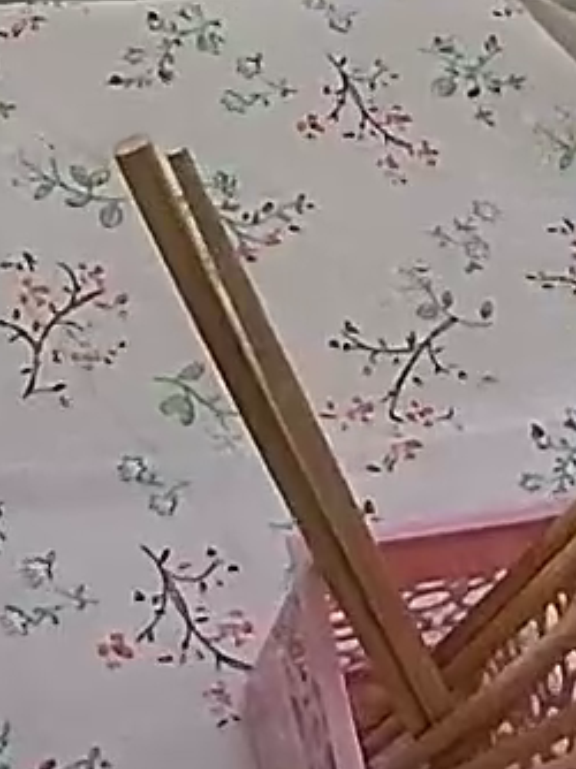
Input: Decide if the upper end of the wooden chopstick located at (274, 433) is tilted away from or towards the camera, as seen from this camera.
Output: towards
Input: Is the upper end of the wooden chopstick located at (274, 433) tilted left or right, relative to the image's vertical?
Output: left
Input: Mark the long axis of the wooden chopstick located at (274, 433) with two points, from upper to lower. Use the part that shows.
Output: (131, 143) and (423, 715)
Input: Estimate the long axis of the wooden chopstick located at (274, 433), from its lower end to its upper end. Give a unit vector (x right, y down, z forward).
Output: x=-0.37, y=-0.77, z=-0.53
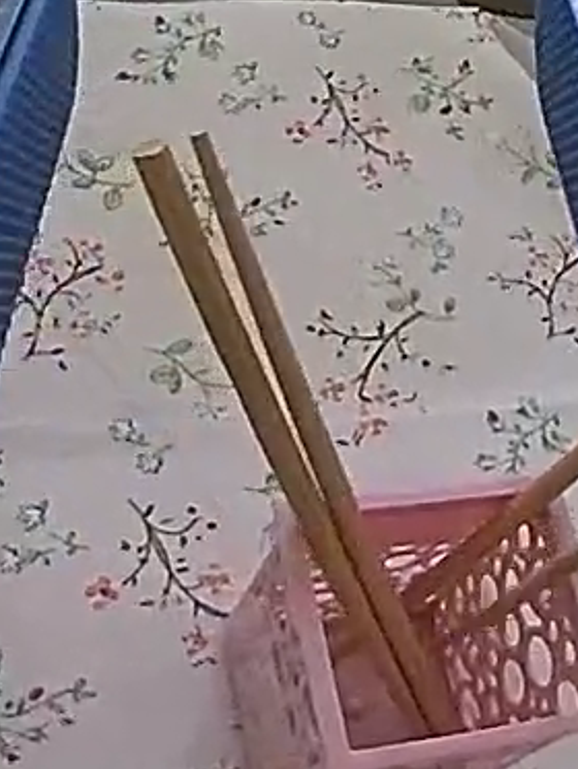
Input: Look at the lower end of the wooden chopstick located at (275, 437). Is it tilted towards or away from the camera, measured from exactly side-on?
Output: away
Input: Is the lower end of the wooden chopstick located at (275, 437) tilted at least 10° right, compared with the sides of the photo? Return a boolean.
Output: true
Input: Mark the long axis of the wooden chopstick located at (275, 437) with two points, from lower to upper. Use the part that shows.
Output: (415, 717) and (148, 145)
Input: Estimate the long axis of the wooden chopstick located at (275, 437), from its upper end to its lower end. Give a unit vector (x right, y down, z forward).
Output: x=0.32, y=0.77, z=0.55
